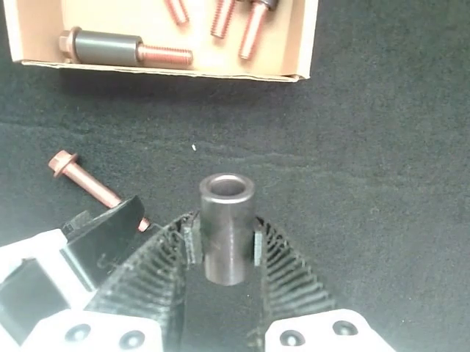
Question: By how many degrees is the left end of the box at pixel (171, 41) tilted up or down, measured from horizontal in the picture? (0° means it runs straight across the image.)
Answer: 3° up

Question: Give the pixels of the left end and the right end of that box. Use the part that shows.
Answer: (7, 34) and (313, 48)

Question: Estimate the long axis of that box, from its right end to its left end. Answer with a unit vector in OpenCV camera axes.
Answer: (-1.00, -0.01, -0.10)

